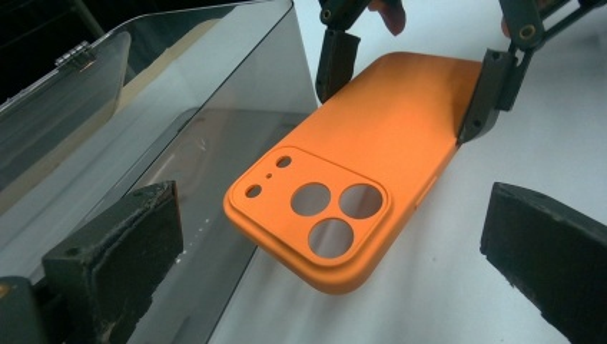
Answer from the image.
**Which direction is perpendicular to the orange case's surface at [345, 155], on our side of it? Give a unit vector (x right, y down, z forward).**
x=-0.23, y=-0.65, z=-0.73

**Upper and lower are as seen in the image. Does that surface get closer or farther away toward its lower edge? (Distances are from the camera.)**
Closer.

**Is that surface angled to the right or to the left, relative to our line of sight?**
Left.

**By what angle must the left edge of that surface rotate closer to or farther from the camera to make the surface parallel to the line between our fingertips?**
Turn it 13° closer to the camera.

